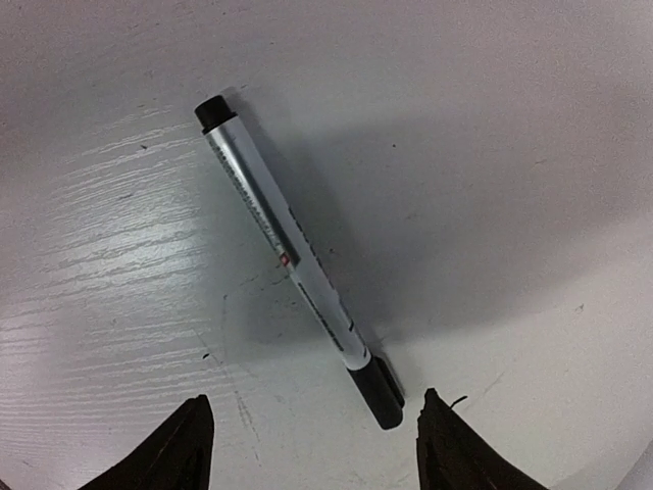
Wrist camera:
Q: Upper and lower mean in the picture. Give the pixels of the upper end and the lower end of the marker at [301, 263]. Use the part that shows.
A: [207, 100] and [399, 424]
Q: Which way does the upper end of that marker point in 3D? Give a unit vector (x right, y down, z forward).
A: x=-0.45, y=-0.82, z=-0.36
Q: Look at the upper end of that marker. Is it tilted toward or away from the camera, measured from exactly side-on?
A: Toward the camera
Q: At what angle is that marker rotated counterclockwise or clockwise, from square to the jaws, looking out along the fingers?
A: Counterclockwise by 27°
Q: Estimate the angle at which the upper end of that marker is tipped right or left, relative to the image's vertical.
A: Left by 31°
